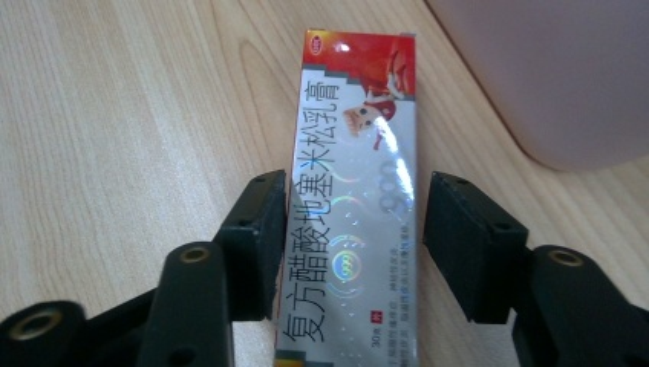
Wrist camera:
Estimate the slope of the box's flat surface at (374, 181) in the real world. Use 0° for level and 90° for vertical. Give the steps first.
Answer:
Normal (right, down, forward): [0.02, -0.25, -0.97]
Up: [0.01, -0.26, -0.97]
Result: 1 degree
